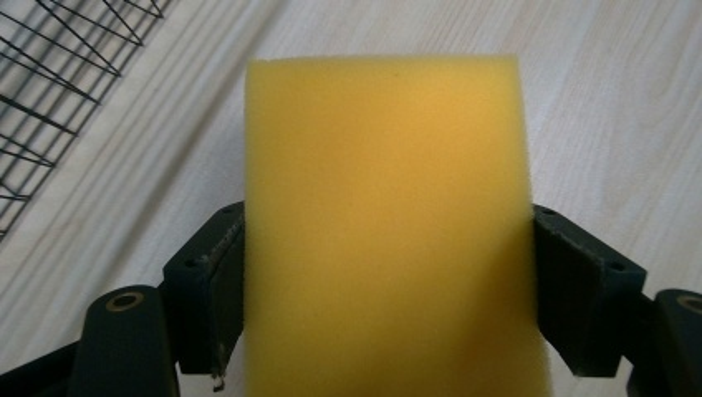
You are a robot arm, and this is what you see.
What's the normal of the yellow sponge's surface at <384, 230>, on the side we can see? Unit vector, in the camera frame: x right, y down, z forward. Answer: [0.02, -0.05, -1.00]
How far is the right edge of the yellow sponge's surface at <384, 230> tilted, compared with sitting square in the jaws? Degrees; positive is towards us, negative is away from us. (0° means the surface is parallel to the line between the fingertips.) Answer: -1
